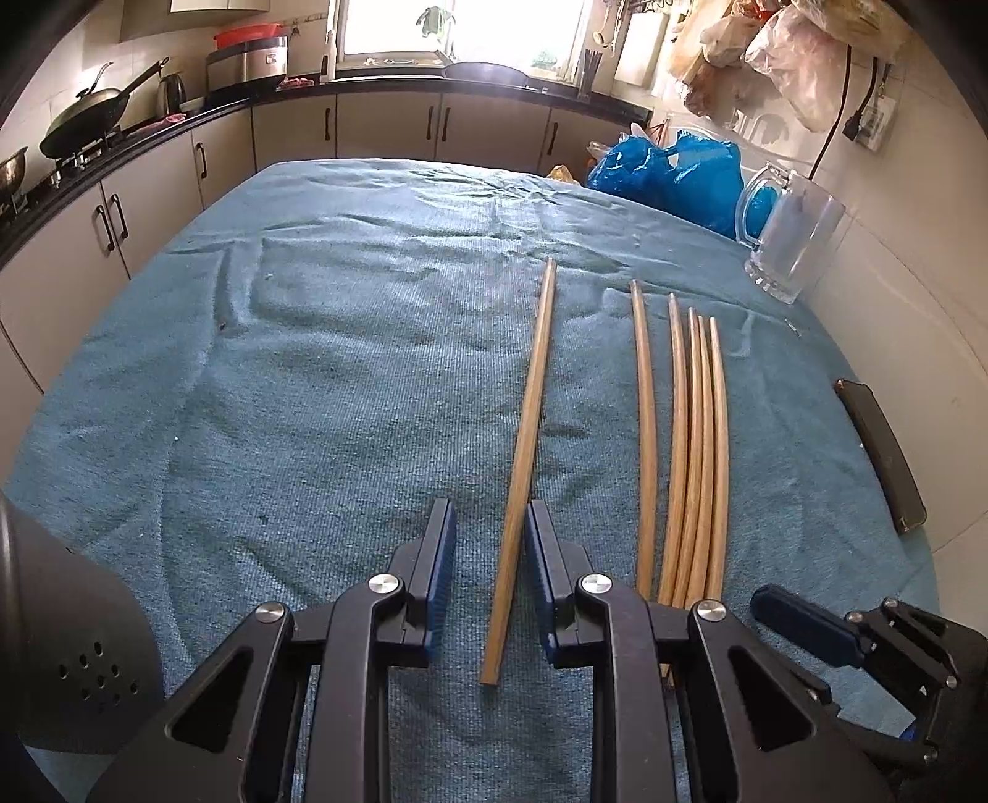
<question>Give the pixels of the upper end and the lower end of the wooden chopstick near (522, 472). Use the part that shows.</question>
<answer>(550, 257) and (485, 684)</answer>
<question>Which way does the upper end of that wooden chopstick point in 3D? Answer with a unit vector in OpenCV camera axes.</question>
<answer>x=0.17, y=-0.75, z=0.64</answer>
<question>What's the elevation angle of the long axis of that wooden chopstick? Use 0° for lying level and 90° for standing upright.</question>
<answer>0°</answer>
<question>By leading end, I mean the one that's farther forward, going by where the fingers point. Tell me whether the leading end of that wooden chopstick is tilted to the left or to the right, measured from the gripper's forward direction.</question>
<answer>right</answer>
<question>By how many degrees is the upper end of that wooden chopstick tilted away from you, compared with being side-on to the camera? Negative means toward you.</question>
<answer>43</answer>
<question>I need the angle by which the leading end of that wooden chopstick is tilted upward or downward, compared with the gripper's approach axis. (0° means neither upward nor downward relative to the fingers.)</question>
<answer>36° up</answer>
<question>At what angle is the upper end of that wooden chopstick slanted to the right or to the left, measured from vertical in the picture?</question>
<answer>9° right</answer>
